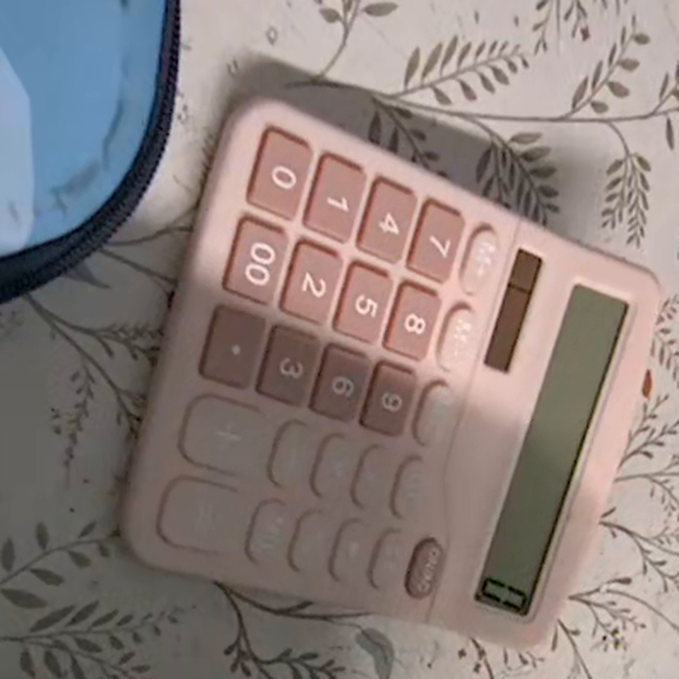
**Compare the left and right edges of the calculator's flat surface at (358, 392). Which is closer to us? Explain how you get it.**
Normal (right, down, forward): x=0.46, y=0.14, z=-0.88
Result: left

